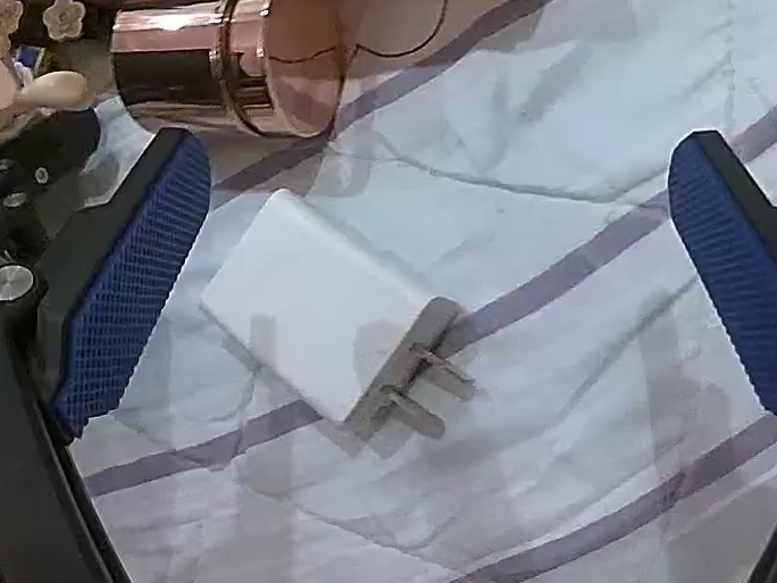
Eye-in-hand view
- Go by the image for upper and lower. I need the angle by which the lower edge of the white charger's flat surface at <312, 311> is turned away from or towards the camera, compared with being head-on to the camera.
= 5 degrees towards the camera
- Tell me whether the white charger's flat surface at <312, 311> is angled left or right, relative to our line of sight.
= Left
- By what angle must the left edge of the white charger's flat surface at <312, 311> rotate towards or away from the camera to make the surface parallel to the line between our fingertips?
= Turn it 18 degrees towards the camera
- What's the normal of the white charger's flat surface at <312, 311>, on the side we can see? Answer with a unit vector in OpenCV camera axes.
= [-0.36, -0.10, -0.93]
